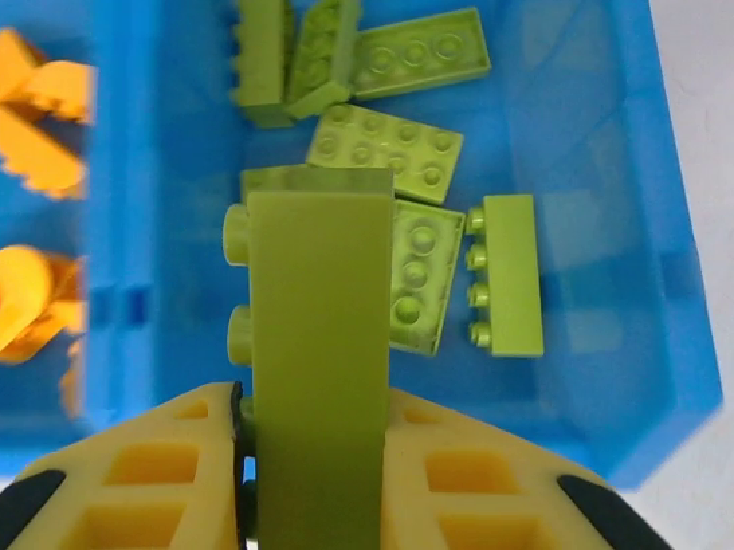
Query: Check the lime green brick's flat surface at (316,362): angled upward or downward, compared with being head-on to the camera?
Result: Downward
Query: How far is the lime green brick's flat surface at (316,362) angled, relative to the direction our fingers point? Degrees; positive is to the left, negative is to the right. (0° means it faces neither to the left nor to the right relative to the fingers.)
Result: 3
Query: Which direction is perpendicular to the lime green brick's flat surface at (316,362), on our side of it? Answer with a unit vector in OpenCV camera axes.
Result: [0.06, 0.31, -0.95]
